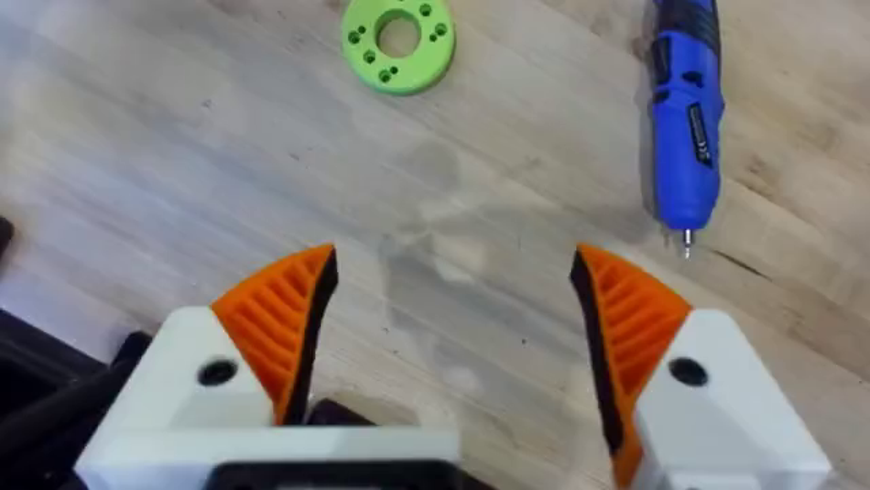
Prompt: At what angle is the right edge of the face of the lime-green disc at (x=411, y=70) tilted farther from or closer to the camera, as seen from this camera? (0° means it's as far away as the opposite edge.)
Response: 4° closer

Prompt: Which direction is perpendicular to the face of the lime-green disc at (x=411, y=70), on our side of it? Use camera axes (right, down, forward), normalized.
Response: [-0.02, 0.10, -0.99]

